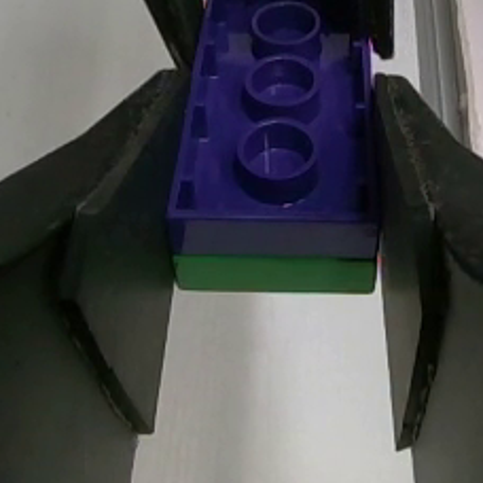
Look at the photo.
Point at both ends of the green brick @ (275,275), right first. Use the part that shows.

(376,276) and (173,273)

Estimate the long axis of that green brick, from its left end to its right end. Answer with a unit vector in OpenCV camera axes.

x=1.00, y=0.03, z=-0.08

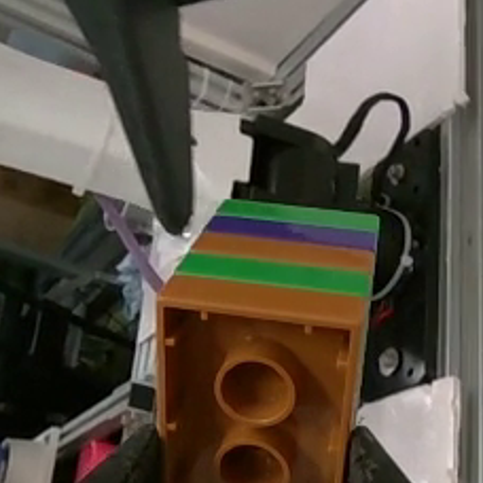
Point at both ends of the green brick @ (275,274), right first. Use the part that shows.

(371,285) and (179,263)

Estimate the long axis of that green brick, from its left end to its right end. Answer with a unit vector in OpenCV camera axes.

x=0.98, y=0.11, z=-0.15

